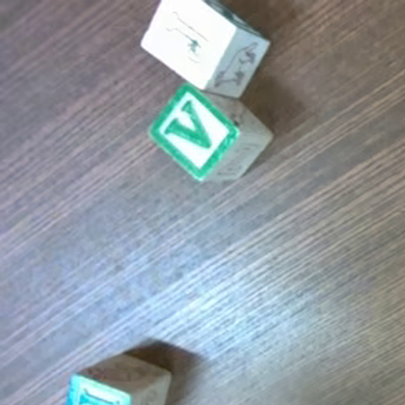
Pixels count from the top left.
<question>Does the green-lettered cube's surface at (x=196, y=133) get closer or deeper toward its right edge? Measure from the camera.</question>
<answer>closer</answer>
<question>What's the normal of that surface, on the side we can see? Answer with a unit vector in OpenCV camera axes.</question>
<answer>x=-0.52, y=0.11, z=-0.84</answer>
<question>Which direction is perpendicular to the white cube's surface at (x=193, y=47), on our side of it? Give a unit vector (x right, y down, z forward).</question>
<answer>x=-0.51, y=0.11, z=-0.85</answer>
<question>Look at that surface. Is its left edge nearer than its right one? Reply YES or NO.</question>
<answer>NO</answer>
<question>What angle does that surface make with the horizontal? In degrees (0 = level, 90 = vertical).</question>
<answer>2 degrees</answer>
